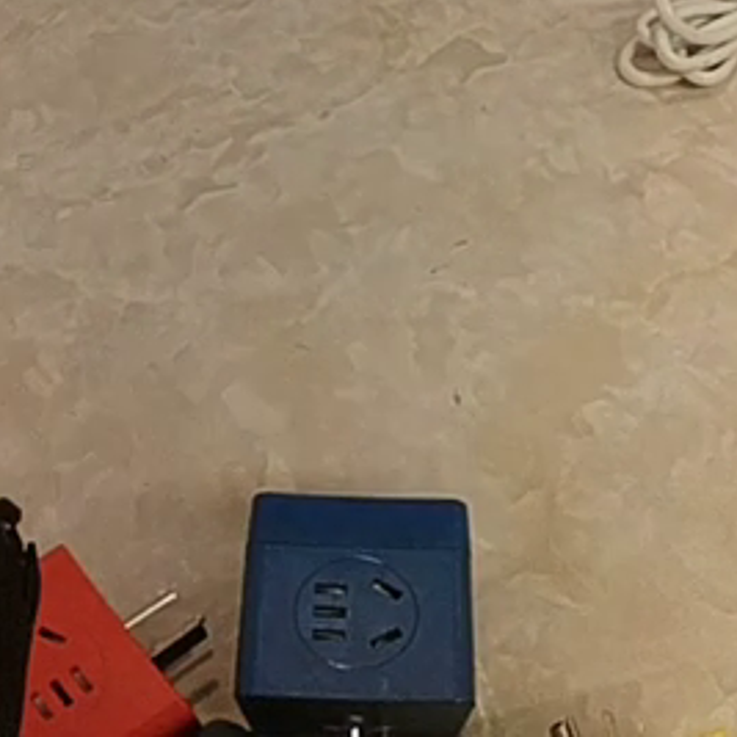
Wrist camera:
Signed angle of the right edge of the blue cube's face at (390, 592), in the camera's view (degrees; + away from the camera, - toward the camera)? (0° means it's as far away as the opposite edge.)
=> 2
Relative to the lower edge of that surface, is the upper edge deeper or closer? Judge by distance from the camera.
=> Deeper.
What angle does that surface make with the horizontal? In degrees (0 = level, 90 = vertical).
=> 1°.
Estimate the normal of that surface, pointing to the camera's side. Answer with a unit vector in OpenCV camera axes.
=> (0.01, -0.54, -0.84)
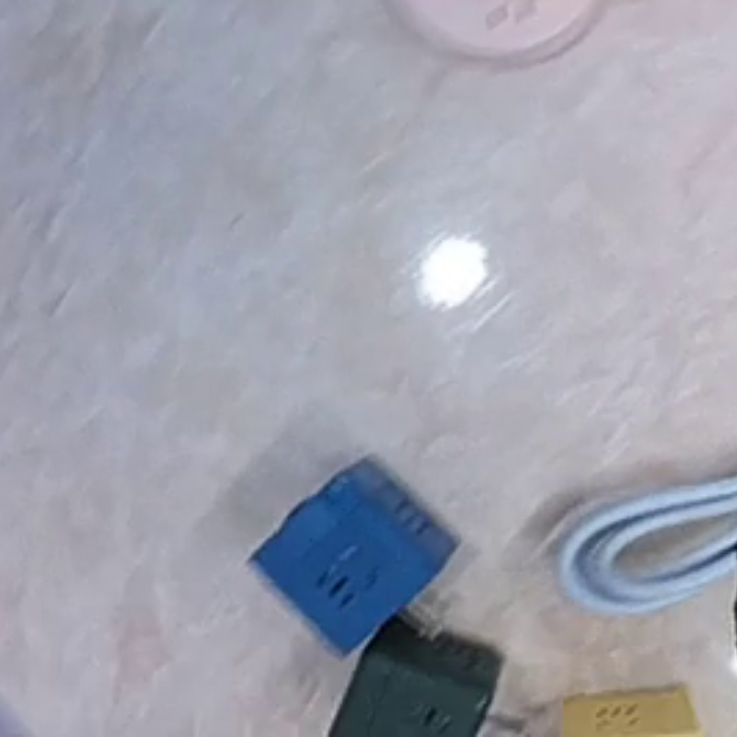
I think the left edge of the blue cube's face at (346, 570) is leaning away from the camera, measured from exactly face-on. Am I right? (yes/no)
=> Yes.
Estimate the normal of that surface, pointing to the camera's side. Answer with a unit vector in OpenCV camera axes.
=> (-0.26, 0.01, -0.97)
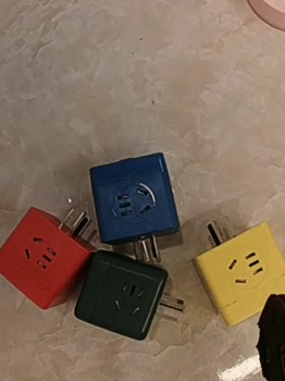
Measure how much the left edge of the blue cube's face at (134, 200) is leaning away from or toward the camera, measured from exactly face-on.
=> Away by 6°.
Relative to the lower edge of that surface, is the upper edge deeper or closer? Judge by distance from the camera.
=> Deeper.
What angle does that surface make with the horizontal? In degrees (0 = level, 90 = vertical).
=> 1°.
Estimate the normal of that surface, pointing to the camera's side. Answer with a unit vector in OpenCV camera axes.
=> (-0.09, -0.19, -0.98)
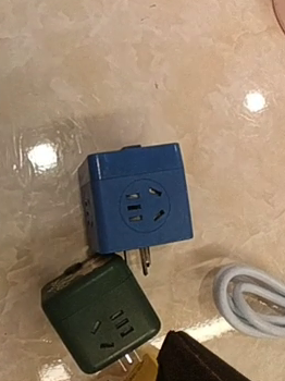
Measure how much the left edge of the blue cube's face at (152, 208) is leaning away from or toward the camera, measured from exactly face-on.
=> Toward by 17°.
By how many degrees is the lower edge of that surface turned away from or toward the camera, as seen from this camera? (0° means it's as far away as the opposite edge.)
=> Toward by 3°.
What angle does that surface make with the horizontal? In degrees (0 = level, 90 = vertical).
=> 1°.
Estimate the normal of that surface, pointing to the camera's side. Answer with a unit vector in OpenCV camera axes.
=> (0.26, -0.09, -0.96)
